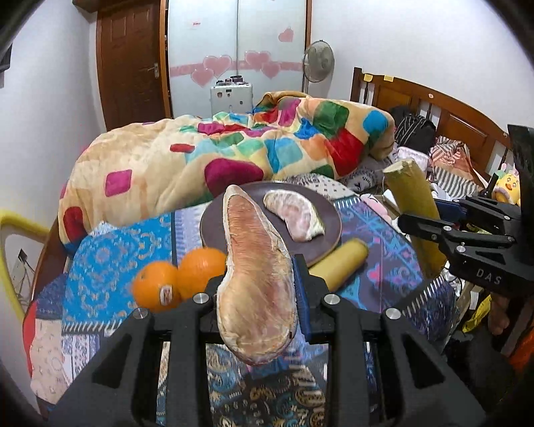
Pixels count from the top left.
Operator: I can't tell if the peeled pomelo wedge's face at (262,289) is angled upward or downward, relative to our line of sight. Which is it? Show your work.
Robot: Normal (right, down, forward): [0.40, -0.70, -0.60]
Result: up
